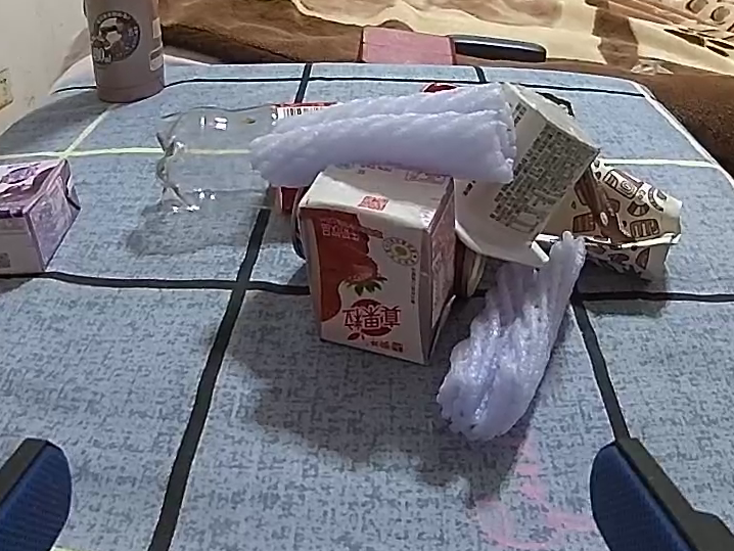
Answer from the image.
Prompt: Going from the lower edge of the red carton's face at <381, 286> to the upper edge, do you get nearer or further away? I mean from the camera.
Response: Nearer.

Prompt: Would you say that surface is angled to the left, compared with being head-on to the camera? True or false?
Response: True.

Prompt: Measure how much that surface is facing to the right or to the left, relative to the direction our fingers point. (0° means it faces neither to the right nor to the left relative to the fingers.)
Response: 26 deg to the left.

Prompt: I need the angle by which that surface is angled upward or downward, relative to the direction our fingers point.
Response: 25 deg downward.

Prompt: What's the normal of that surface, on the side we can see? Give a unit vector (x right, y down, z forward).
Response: [-0.36, 0.60, -0.71]

